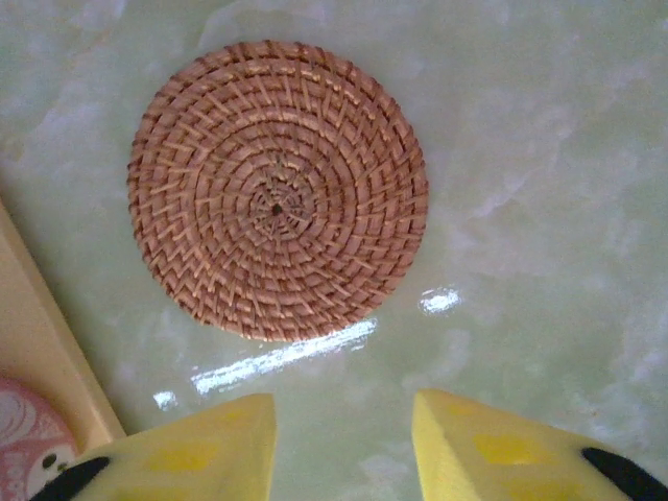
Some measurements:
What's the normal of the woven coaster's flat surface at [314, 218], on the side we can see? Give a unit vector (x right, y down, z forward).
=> [0.02, 0.24, -0.97]
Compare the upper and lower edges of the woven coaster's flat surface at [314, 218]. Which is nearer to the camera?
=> the upper edge
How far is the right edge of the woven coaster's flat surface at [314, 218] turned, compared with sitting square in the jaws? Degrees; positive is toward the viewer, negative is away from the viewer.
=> -2
